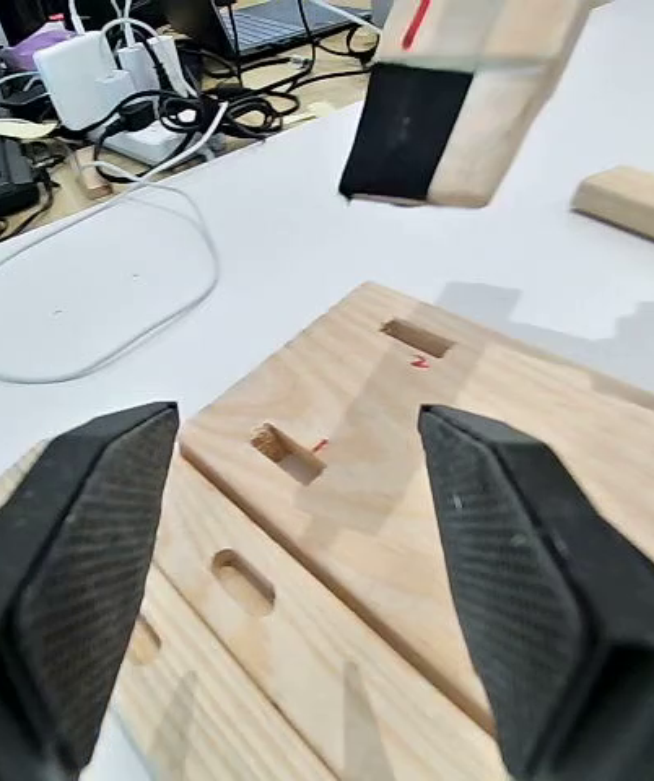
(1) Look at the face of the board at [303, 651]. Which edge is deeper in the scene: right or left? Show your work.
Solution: Normal (right, down, forward): [-0.13, -0.64, -0.76]
Result: left
